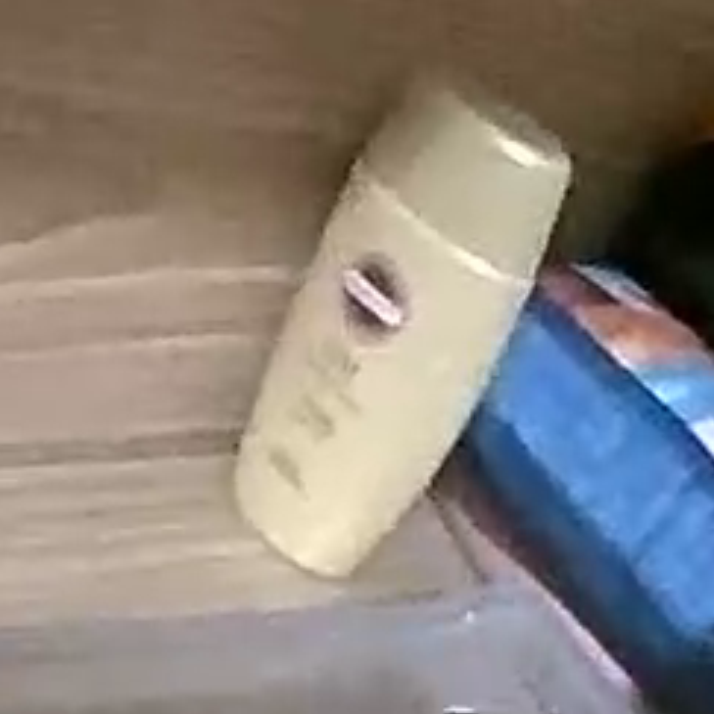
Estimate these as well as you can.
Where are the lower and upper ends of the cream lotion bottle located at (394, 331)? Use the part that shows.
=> (283, 557) and (497, 103)
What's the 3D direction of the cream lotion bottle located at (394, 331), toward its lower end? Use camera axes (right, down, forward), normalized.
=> (-0.41, 0.82, 0.39)
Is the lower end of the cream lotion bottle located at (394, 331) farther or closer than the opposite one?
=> farther
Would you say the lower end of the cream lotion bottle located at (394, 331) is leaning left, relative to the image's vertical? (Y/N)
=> Y
